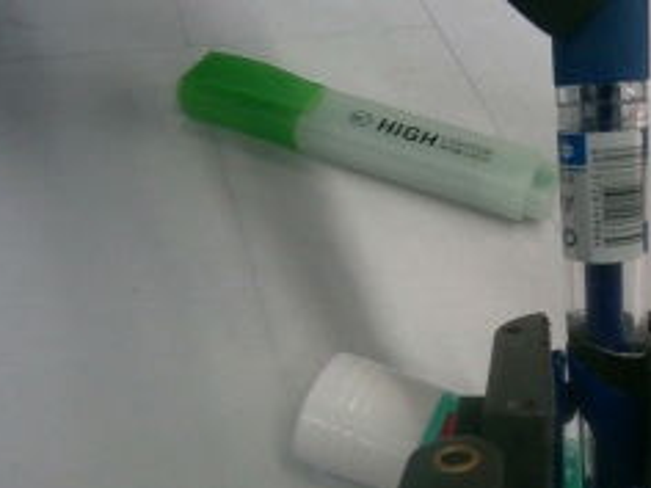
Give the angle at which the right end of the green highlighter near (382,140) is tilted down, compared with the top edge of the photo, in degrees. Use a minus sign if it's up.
18
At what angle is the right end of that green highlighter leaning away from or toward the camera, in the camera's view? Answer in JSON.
{"direction": "toward", "degrees": 21}
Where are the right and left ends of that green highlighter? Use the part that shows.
(551,195) and (179,75)
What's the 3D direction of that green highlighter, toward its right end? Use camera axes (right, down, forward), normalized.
x=0.89, y=0.29, z=-0.36
